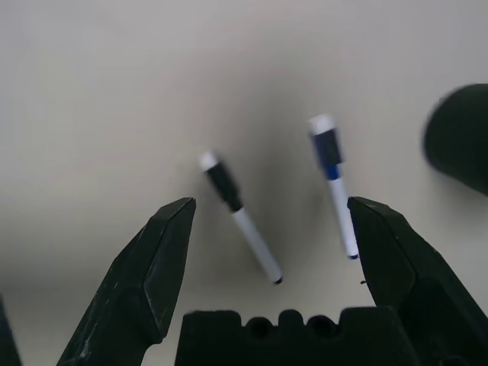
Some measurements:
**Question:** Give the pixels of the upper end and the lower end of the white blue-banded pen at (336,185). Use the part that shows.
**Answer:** (319,115) and (354,258)

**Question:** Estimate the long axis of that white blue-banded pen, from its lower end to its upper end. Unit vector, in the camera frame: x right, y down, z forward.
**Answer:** (-0.35, -0.79, -0.50)

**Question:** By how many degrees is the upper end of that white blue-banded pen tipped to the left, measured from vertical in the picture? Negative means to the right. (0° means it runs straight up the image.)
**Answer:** 14

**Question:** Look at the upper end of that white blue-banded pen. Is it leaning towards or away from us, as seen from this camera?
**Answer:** Towards.

